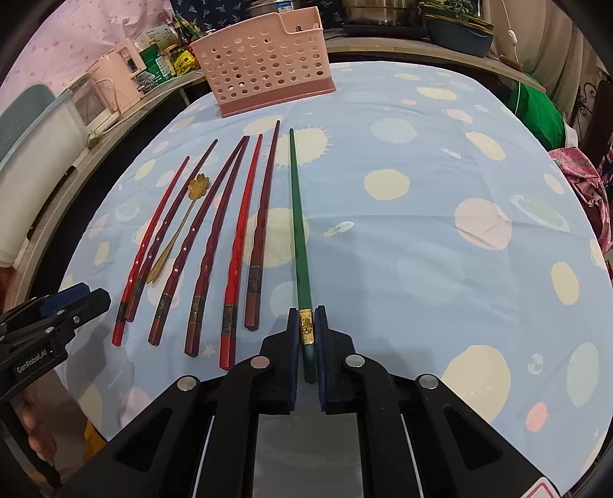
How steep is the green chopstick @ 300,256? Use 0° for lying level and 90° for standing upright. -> 2°
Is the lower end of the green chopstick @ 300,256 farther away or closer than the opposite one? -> closer
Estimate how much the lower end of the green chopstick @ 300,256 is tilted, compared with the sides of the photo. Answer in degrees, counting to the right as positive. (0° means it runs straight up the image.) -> 4
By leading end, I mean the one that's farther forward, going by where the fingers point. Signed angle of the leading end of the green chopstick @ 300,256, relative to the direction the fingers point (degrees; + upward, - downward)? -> 41
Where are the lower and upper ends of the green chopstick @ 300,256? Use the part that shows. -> 311,383 and 291,128
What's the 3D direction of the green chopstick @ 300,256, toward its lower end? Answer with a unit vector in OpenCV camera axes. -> x=0.08, y=0.81, z=-0.58
